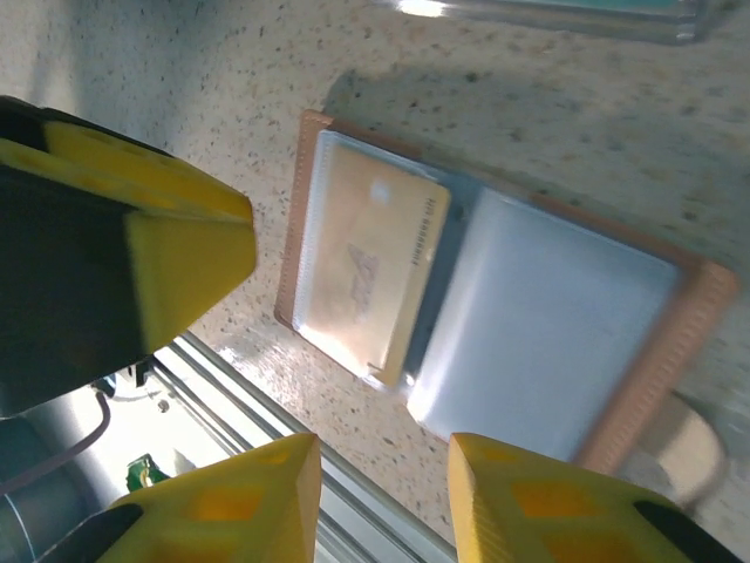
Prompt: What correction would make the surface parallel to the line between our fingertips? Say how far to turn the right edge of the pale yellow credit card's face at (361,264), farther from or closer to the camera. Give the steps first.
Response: Normal (right, down, forward): (-0.62, 0.24, -0.75)
Line between the fingertips: (1.00, -0.01, -0.01)
Result: Turn it farther from the camera by 37 degrees

